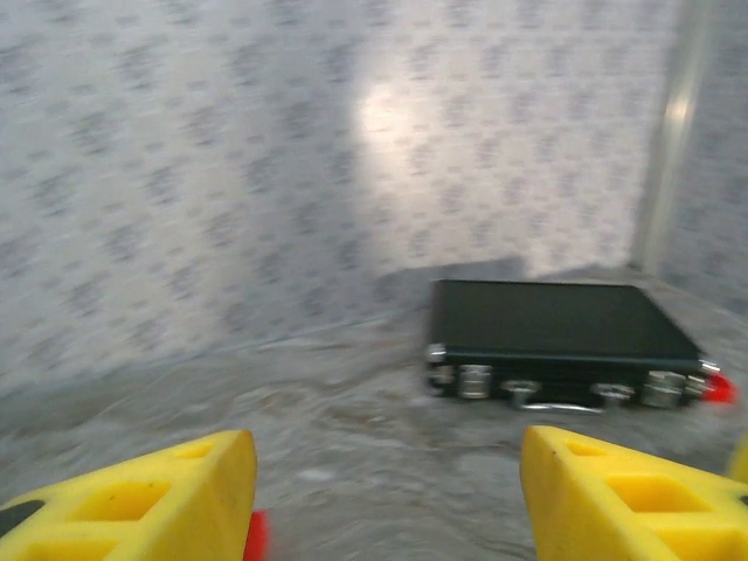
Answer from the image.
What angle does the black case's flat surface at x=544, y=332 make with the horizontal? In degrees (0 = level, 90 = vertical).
1°.

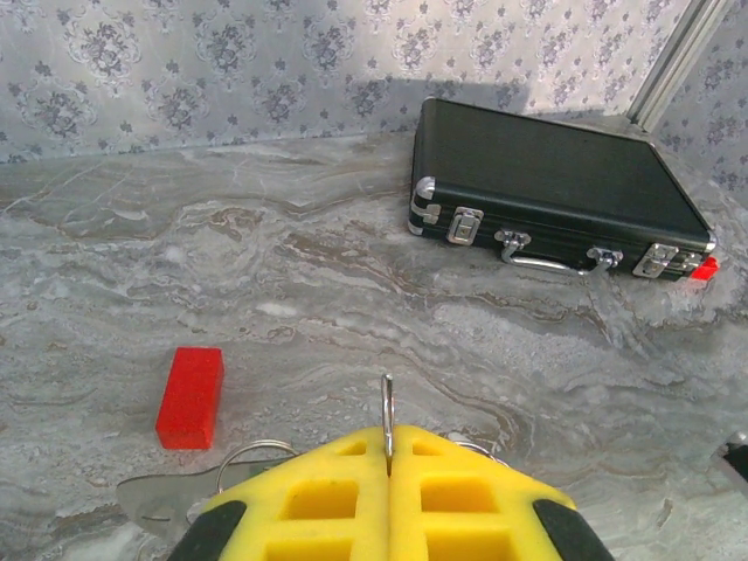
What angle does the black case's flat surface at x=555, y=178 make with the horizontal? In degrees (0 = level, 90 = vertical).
1°.

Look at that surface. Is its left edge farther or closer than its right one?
Closer.

